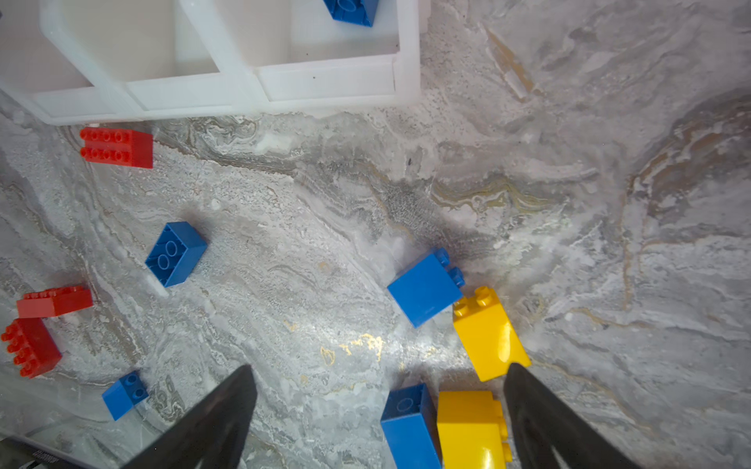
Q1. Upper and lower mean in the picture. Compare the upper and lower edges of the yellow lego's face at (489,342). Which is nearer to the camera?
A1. upper

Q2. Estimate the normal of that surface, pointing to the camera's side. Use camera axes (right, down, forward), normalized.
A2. x=-0.28, y=0.08, z=-0.96

